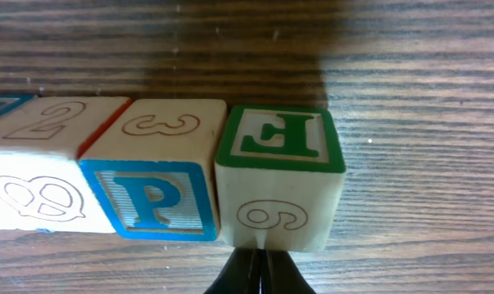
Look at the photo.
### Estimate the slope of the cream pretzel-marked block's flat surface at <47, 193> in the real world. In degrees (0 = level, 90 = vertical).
1 degree.

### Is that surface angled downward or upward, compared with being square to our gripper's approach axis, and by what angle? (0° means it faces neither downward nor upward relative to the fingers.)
10 degrees downward.

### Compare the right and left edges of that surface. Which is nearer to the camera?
The right edge.

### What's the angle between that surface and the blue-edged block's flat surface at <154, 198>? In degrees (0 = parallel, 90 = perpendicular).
1 degree.

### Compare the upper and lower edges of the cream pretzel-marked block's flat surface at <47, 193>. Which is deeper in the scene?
The lower edge.

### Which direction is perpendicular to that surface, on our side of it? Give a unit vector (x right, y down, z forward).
x=-0.10, y=0.57, z=-0.82

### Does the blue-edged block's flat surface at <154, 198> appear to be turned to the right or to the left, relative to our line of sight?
To the left.

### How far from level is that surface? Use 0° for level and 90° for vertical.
1 degree.

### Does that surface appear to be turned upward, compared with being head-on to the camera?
No.

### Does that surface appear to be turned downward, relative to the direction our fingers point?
Yes.

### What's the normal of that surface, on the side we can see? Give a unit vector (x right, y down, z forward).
x=-0.10, y=0.58, z=-0.81

